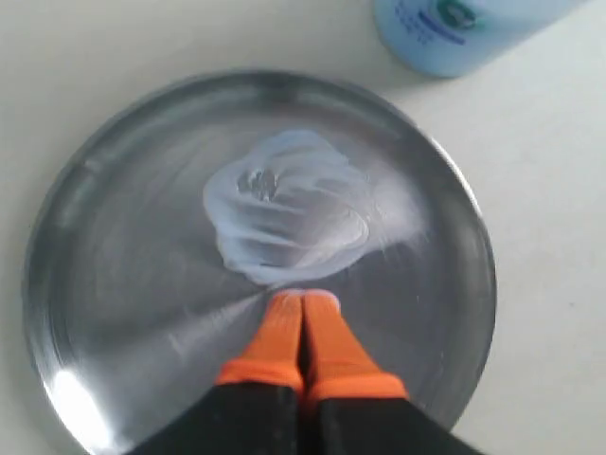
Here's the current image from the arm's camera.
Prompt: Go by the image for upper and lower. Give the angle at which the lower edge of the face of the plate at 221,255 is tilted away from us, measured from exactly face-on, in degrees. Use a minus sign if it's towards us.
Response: 7

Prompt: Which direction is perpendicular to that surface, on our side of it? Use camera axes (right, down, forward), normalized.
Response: x=0.07, y=0.06, z=-1.00

